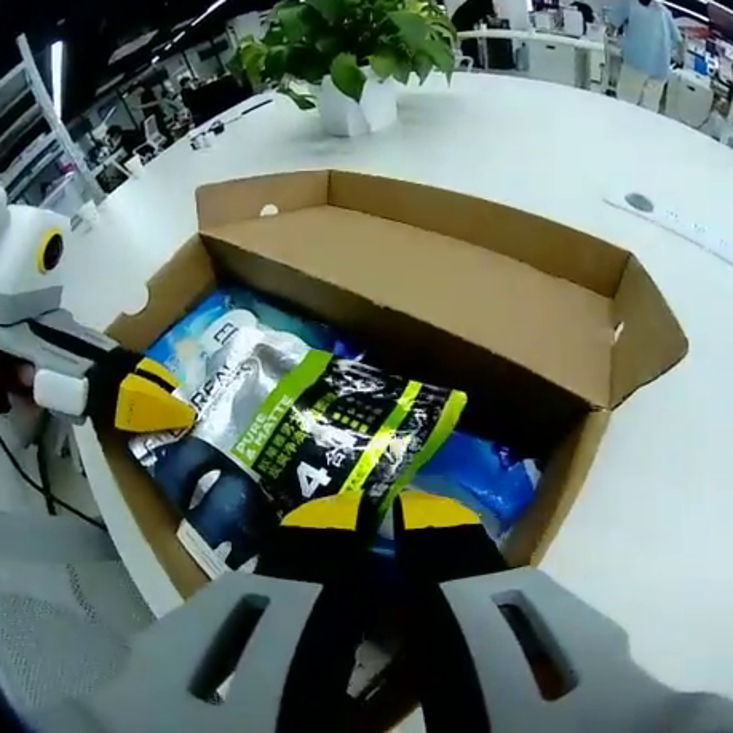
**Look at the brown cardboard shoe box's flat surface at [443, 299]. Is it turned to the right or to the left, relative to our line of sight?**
to the right

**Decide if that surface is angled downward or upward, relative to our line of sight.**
upward

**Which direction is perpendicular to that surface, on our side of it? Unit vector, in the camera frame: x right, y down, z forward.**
x=0.08, y=-0.79, z=-0.60

